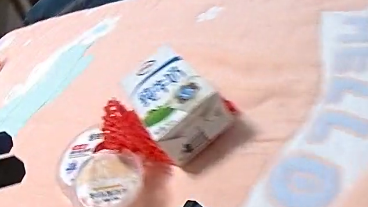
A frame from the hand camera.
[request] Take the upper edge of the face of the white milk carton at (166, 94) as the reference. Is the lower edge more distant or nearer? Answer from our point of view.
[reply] Nearer
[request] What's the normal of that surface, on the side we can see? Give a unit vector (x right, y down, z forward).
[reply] x=-0.46, y=-0.63, z=-0.62
